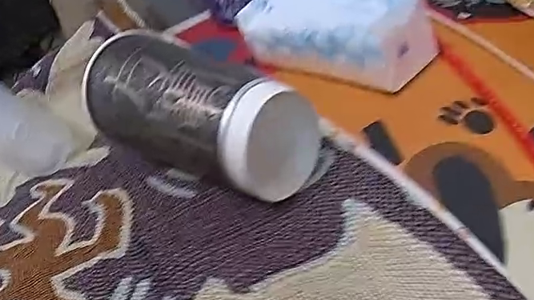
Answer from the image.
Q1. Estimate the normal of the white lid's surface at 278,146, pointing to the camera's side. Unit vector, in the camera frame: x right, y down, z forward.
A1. (0.70, 0.27, -0.66)

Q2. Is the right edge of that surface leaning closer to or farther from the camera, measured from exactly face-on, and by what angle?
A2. 48° farther from the camera

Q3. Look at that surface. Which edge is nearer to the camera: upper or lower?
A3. the upper edge

